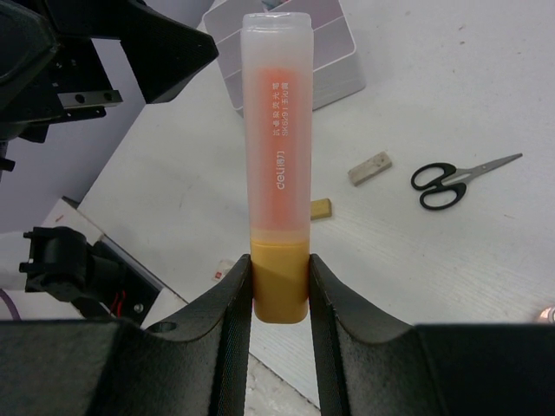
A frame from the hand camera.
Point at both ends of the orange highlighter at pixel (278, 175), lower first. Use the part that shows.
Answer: (281, 323) and (274, 13)
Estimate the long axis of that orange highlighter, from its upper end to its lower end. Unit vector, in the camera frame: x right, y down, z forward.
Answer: [0.02, 0.94, 0.34]
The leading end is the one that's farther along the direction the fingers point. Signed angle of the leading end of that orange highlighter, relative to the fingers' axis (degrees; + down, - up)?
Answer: -60
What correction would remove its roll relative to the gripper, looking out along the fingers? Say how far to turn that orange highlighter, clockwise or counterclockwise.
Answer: Turn it 1° clockwise
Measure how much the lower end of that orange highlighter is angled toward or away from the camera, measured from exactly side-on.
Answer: 17° away from the camera
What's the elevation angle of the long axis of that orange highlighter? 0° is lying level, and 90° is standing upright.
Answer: 40°
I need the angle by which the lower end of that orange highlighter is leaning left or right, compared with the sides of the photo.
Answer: 1° right
